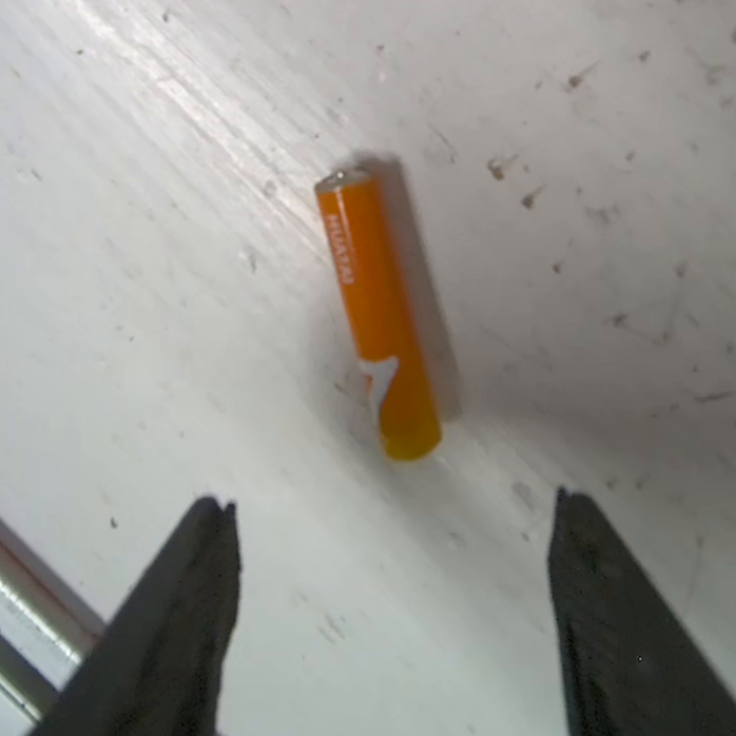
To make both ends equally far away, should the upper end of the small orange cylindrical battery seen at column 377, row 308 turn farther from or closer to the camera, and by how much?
Turn it 21 deg farther from the camera.
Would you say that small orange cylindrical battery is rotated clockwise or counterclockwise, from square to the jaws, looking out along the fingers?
CCW.
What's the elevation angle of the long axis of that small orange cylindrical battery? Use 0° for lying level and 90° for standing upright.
1 deg.
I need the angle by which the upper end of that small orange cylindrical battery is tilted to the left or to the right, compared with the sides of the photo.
14 deg left.
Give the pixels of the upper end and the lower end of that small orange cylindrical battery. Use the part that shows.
column 342, row 170 and column 415, row 459
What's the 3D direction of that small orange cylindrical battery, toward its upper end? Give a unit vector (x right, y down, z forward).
(-0.26, -0.88, -0.40)
